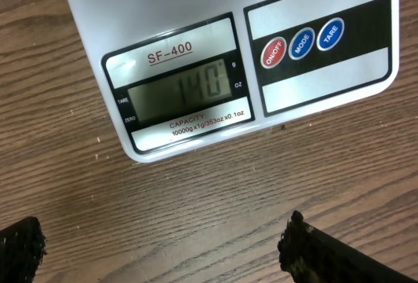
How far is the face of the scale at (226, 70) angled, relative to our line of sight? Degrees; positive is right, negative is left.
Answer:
14
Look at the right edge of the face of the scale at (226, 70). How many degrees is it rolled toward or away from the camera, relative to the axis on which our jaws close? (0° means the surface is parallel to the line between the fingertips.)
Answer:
Away by 1°
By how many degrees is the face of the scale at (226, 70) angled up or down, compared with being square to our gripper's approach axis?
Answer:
Up by 7°
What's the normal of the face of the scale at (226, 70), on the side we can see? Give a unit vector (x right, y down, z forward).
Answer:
[0.17, 0.32, -0.93]
